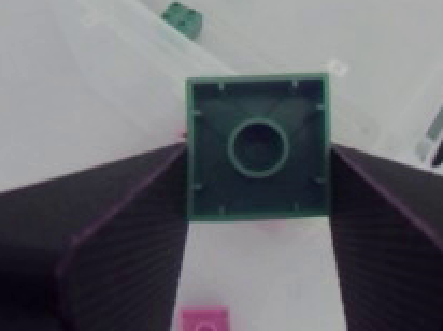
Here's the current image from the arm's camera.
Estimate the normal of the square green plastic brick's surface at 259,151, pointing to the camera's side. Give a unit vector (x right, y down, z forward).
x=-0.09, y=0.07, z=-0.99
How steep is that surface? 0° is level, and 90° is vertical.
32°
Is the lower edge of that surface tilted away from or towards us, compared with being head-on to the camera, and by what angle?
Away from us by 3°
